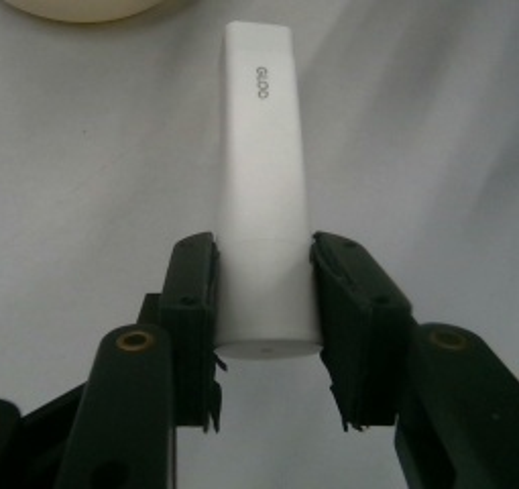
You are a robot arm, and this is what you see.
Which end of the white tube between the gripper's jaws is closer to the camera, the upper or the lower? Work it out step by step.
Ends: lower [266, 357]; upper [258, 21]
Axis, upper to lower (right, down, forward): x=0.02, y=0.96, z=-0.27
Result: the lower end
